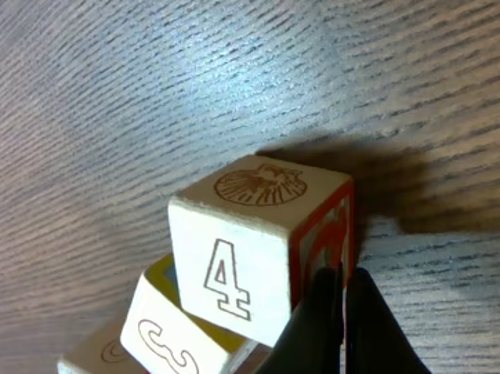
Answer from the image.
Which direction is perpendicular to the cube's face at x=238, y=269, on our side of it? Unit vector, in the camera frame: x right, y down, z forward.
x=-0.58, y=0.37, z=-0.72

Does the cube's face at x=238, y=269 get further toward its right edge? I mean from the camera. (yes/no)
no

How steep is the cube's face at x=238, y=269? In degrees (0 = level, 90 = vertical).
1°

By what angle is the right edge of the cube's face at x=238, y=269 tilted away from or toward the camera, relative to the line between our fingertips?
toward the camera by 24°

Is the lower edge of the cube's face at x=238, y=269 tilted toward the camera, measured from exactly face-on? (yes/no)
no

